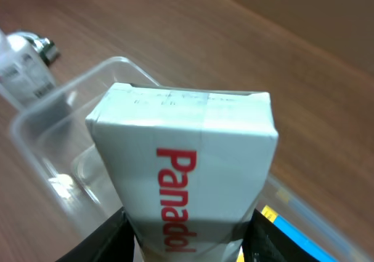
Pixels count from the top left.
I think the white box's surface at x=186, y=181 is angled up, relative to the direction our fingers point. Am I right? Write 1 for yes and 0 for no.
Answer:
0
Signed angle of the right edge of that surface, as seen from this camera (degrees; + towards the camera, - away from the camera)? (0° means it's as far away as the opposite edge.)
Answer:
5
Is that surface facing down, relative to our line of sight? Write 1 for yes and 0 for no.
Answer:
1
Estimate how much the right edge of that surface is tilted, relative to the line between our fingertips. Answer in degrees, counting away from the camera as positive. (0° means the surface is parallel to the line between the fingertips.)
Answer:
-2
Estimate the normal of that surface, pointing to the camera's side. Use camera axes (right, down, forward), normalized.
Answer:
x=-0.06, y=0.57, z=-0.82
